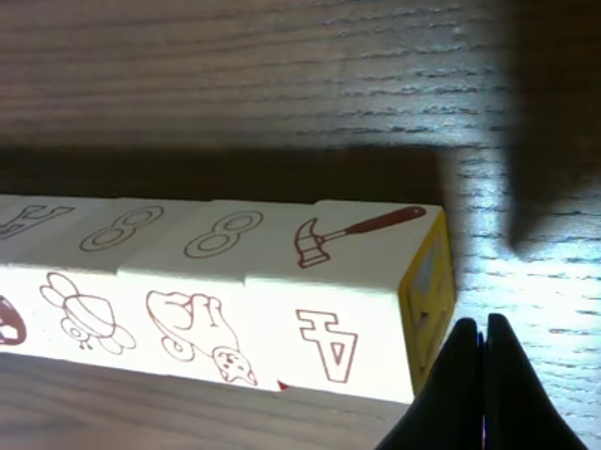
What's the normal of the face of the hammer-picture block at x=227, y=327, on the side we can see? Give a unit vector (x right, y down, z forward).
x=-0.48, y=0.47, z=-0.74

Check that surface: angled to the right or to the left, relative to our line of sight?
To the left.

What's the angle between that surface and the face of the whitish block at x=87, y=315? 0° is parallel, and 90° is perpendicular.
1 deg.

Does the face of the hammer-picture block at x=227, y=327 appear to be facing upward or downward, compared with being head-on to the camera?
Downward.

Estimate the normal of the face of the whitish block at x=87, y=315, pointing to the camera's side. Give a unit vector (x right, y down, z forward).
x=-0.49, y=0.47, z=-0.73

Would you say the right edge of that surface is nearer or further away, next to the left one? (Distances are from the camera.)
Nearer.

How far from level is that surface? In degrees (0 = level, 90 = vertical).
3 deg.

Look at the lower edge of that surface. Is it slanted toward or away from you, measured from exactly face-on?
Away from me.

